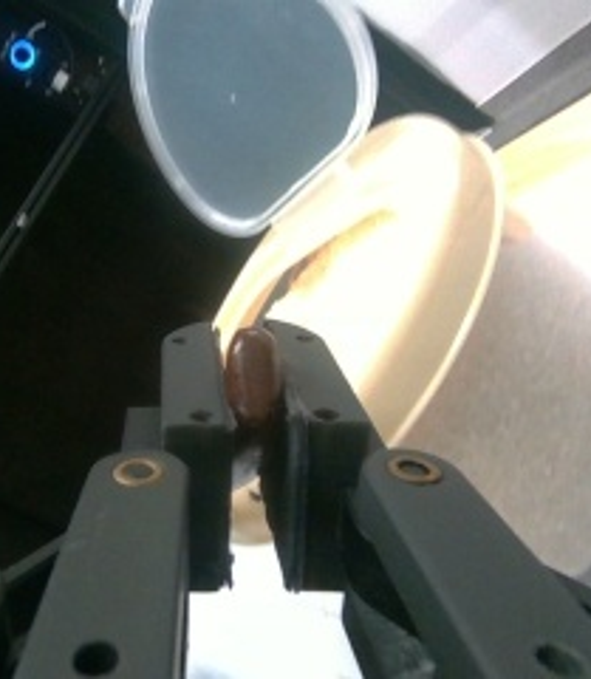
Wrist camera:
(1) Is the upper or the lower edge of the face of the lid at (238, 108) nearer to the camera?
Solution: upper
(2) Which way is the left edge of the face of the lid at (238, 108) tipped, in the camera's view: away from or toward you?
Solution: away
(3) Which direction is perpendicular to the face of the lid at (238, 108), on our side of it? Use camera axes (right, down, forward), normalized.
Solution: [-0.61, 0.58, -0.54]
